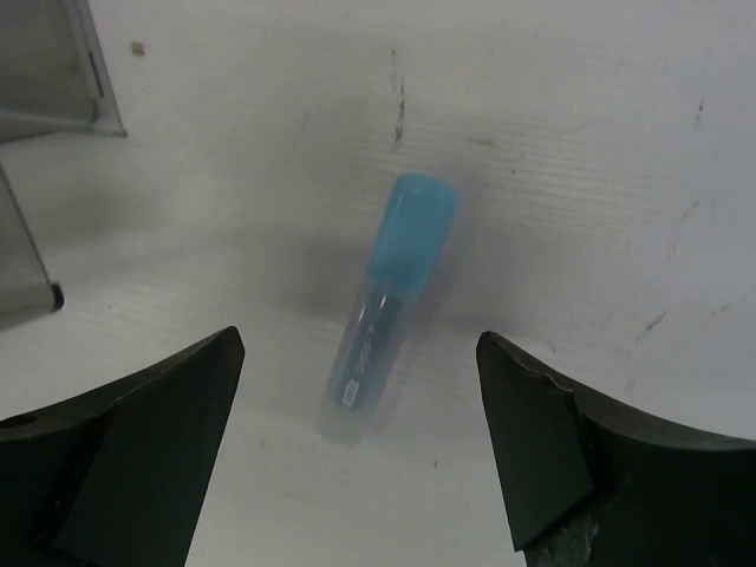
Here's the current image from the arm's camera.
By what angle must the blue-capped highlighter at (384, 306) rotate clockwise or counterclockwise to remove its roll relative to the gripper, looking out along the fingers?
Turn it 18 deg counterclockwise
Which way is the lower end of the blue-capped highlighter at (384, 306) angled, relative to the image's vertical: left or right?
Left
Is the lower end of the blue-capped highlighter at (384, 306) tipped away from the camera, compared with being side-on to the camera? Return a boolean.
True
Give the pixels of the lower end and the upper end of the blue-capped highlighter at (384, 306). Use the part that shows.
(339, 440) and (428, 175)
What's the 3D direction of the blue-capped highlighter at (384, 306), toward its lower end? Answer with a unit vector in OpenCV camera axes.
x=-0.29, y=0.88, z=0.37
